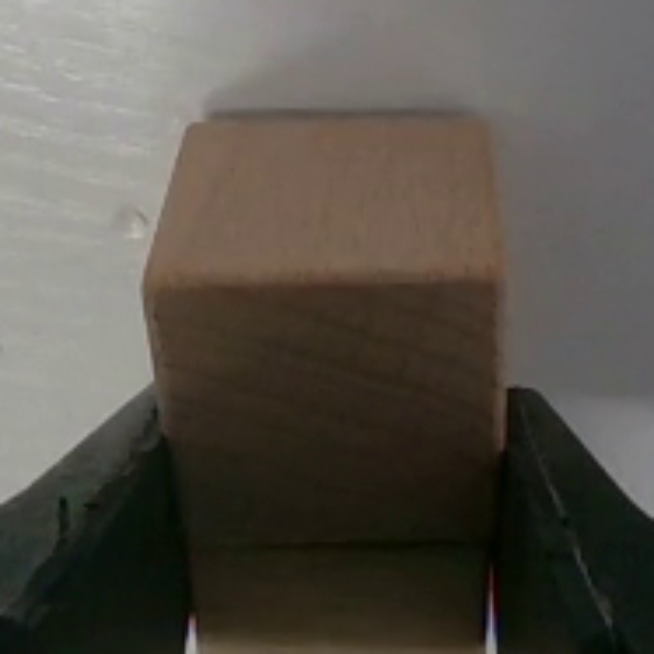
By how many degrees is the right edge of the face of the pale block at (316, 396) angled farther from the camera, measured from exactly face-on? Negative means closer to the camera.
-5
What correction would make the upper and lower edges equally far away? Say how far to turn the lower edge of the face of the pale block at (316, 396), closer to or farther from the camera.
Turn it closer to the camera by 40°
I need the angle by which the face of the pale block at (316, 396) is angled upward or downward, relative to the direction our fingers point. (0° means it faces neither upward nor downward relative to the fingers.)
Upward by 16°
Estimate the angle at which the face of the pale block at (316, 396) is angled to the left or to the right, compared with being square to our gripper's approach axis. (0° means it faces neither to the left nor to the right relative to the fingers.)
0°
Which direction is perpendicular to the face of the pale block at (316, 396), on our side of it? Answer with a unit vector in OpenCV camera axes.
(-0.06, 0.60, -0.80)
